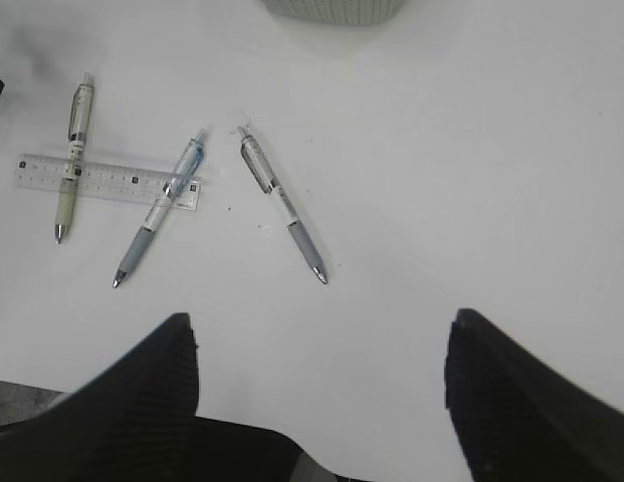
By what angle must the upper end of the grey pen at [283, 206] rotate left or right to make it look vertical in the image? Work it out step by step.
Ends: upper [237, 128]; lower [328, 283]
Result: Turn it 30° right
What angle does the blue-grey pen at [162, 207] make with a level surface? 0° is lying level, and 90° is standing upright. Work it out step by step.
Ends: upper [207, 132]; lower [114, 287]
Axis, lower to upper (right, down, forward): (0.49, -0.87, 0.03)
Up: (-0.13, -0.06, -0.99)
Result: 2°
